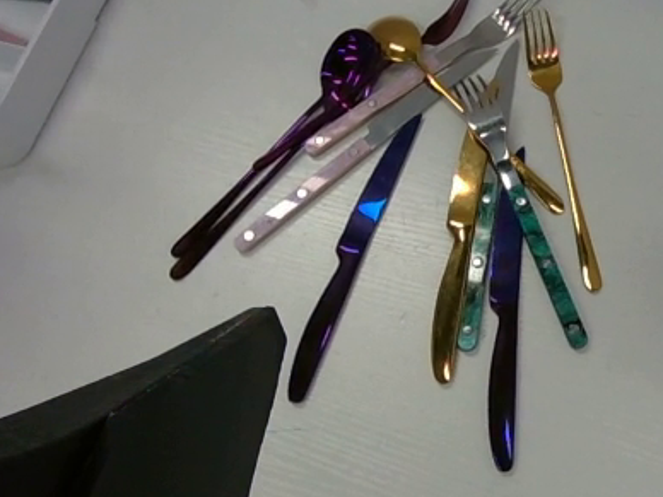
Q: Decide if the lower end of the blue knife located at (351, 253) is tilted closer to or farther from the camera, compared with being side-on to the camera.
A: Closer.
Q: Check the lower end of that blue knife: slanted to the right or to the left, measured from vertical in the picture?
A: Left.
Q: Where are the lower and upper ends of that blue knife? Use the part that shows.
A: (288, 400) and (412, 112)
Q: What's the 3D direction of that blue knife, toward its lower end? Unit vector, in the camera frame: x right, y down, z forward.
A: x=-0.39, y=0.90, z=-0.21
